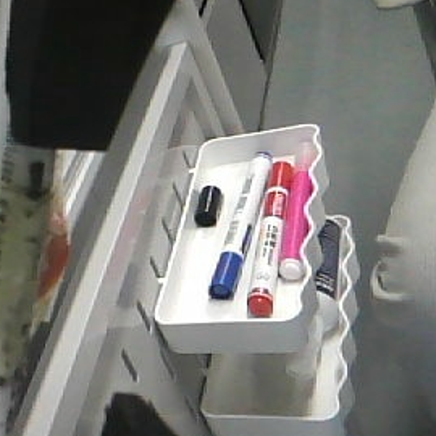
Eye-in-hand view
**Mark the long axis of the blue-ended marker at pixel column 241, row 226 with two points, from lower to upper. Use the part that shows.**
column 218, row 299 and column 265, row 151

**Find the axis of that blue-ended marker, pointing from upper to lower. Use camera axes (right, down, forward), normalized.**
[-0.21, 0.64, -0.74]

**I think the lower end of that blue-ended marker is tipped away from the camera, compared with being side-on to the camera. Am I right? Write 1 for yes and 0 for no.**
0

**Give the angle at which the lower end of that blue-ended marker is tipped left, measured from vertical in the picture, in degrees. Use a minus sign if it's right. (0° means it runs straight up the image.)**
18

